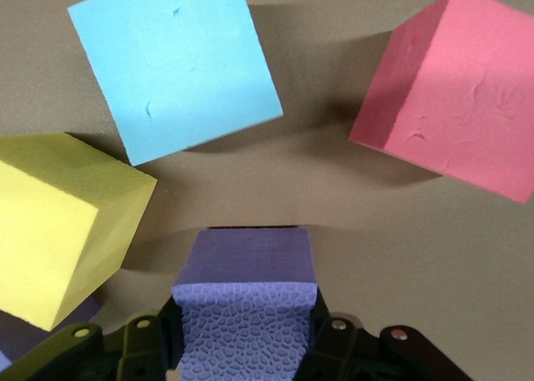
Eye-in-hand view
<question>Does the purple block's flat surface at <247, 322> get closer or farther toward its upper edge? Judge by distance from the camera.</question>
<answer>Closer.</answer>
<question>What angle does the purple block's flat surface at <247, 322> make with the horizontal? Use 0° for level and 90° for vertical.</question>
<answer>1 deg.</answer>
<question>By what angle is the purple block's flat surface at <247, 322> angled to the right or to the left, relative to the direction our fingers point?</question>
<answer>To the left by 1 deg.</answer>
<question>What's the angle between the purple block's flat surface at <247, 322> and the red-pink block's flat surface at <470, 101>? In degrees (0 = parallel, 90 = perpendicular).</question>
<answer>2 deg.</answer>
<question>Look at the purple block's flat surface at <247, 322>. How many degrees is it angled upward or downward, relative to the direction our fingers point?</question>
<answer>Downward by 5 deg.</answer>
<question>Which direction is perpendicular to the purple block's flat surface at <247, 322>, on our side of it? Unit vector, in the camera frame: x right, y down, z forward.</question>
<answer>[-0.03, 0.19, -0.98]</answer>
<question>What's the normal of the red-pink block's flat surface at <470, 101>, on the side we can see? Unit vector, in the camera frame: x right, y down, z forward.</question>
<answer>[-0.05, 0.20, -0.98]</answer>
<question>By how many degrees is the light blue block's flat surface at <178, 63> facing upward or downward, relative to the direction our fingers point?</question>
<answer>Downward by 6 deg.</answer>
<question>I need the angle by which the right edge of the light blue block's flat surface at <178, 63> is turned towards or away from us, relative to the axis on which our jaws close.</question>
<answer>Towards us by 2 deg.</answer>
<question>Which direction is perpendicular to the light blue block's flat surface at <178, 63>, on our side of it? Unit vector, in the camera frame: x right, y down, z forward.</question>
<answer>[-0.05, 0.21, -0.98]</answer>
